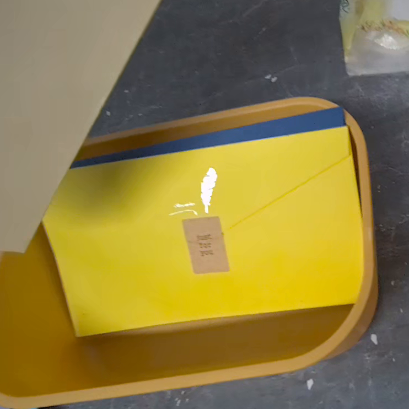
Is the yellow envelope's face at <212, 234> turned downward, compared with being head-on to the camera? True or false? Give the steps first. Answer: Normal (right, down, forward): (-0.53, 0.20, -0.83)
Result: true
